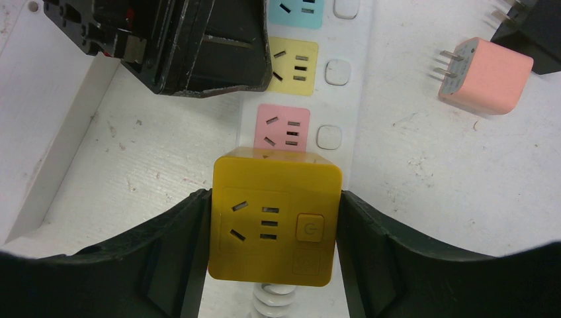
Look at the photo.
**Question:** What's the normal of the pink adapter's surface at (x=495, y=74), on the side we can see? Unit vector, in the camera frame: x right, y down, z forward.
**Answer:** (0.03, 0.12, -0.99)

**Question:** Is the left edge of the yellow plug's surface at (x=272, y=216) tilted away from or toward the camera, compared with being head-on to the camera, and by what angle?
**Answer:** 0 deg

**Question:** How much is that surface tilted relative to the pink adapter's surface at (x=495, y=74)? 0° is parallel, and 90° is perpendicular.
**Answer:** 1 deg

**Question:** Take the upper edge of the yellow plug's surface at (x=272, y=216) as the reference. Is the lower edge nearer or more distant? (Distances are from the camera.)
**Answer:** More distant

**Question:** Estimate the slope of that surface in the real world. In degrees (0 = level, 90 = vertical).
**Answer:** 2 deg

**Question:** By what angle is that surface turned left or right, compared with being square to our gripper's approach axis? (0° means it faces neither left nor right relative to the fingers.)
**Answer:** Right by 1 deg

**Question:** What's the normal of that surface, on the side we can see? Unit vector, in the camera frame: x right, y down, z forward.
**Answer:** (0.02, 0.10, -0.99)

